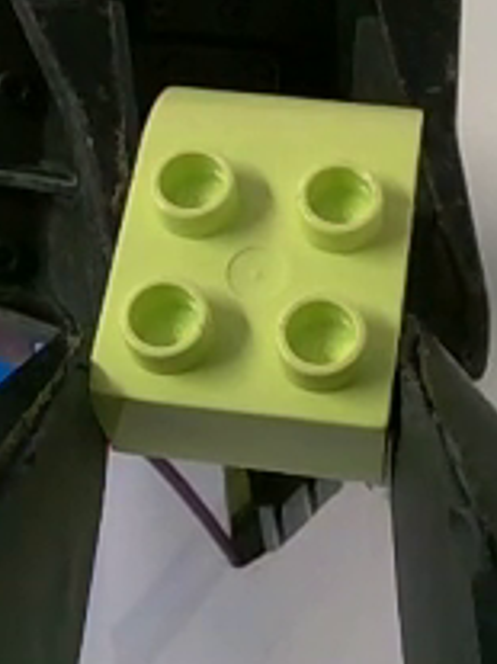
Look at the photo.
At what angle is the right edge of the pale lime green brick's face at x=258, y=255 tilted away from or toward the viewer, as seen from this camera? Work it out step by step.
Normal (right, down, forward): (-0.04, -0.38, -0.93)
Result: 2° toward
